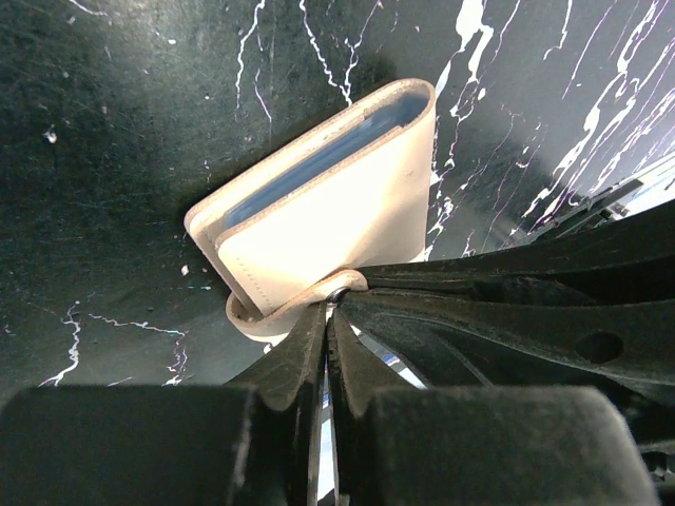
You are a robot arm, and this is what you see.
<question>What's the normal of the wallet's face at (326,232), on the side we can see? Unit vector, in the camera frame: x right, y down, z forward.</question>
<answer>x=0.56, y=0.67, z=-0.49</answer>
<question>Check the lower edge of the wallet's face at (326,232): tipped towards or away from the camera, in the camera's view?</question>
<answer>Away.</answer>
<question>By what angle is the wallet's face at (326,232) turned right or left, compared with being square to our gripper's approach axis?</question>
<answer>34° right.</answer>
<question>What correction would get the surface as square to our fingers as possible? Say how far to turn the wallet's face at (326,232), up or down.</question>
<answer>Turn it 4° up.</answer>
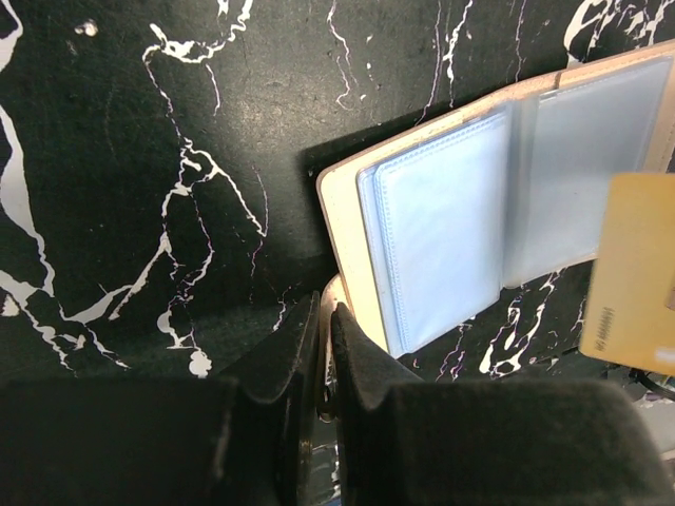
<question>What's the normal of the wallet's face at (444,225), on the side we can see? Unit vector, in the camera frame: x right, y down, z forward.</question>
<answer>x=0.45, y=0.44, z=-0.78</answer>
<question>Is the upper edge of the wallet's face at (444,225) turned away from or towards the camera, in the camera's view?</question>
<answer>Towards.</answer>
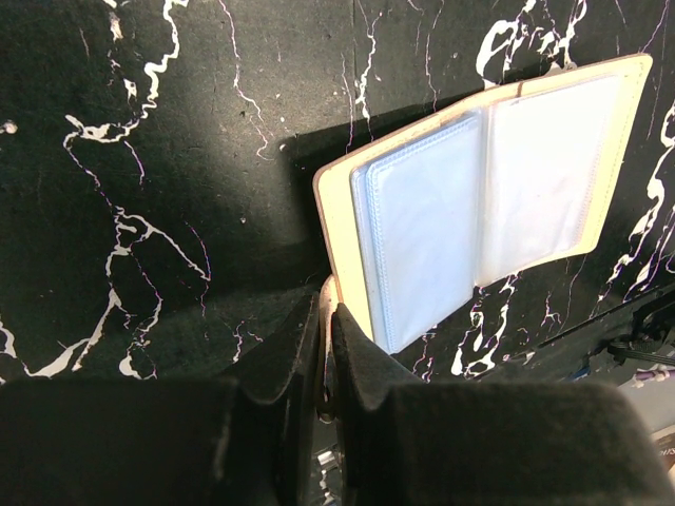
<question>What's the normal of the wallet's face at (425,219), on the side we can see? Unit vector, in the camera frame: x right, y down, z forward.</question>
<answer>x=0.56, y=0.41, z=-0.72</answer>
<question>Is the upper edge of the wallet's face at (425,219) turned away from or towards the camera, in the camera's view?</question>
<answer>Towards.</answer>
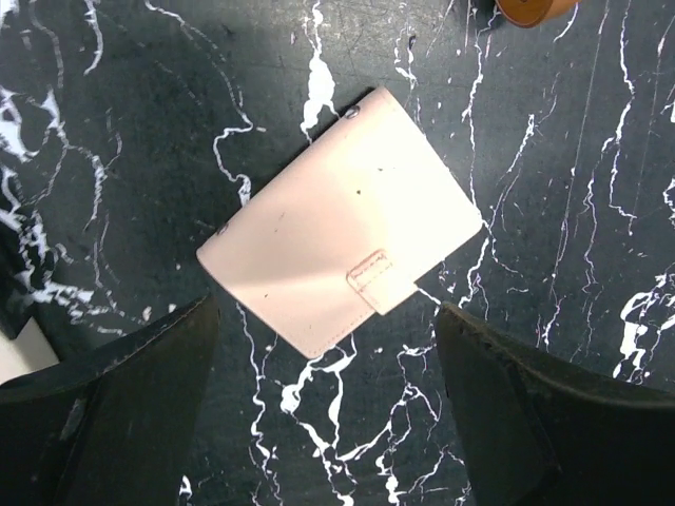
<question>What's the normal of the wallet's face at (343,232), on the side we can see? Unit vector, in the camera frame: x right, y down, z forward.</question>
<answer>x=0.14, y=0.40, z=-0.91</answer>
